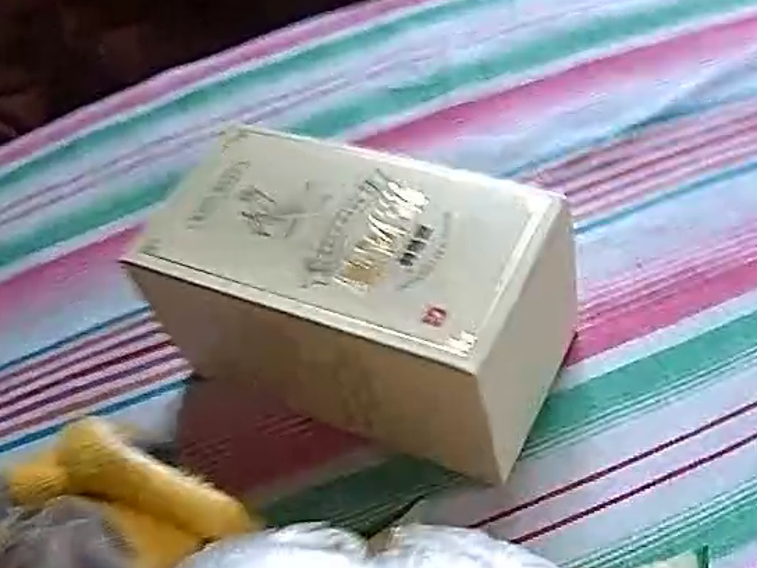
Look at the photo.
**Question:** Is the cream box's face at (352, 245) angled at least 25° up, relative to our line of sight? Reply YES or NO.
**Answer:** YES

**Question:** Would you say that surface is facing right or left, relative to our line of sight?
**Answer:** Left.

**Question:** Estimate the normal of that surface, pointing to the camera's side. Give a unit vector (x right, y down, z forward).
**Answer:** (-0.21, -0.61, -0.77)

